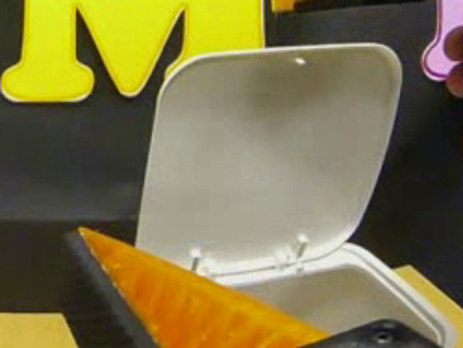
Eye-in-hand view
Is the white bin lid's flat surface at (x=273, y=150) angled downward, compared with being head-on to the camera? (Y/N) Y
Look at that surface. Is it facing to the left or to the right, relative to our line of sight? Right.
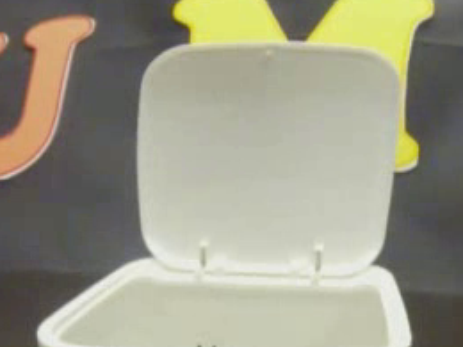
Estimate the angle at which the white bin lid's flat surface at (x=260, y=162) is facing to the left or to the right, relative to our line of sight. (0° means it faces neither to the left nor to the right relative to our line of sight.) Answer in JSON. {"direction": "left", "degrees": 9}
